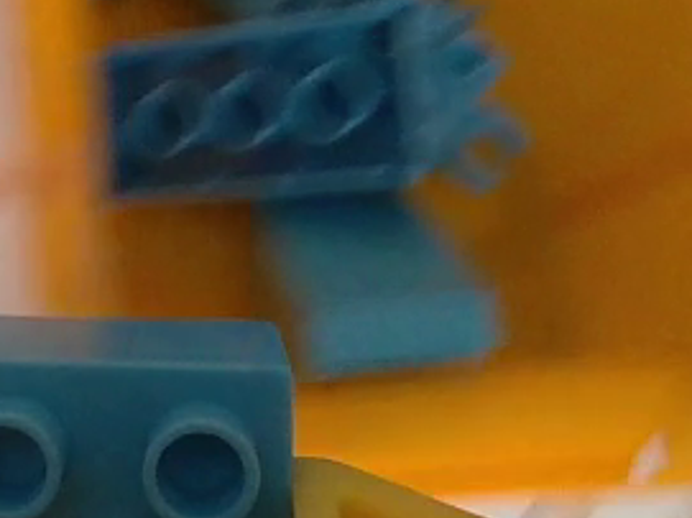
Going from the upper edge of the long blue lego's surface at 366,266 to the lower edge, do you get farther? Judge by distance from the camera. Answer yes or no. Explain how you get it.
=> Normal (right, down, forward): (0.03, -0.83, -0.55)
Result: No
